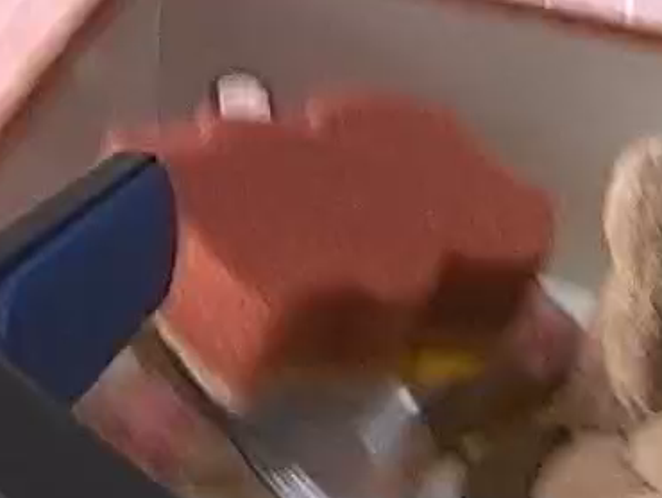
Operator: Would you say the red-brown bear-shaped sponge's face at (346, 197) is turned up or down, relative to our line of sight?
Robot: Up.
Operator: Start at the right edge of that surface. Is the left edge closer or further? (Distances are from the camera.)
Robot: Closer.
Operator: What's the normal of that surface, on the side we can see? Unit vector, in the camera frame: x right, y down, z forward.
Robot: (0.32, -0.76, -0.57)
